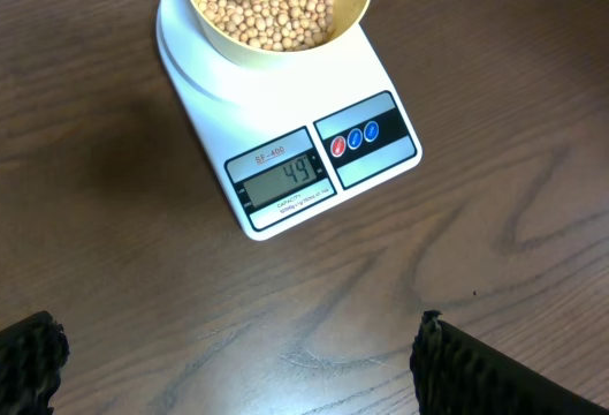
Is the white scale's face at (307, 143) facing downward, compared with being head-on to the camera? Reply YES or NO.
NO

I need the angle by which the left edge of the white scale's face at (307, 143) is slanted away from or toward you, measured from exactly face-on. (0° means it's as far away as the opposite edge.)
17 degrees toward.

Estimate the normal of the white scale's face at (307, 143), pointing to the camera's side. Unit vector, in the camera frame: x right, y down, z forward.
(0.28, -0.08, -0.96)

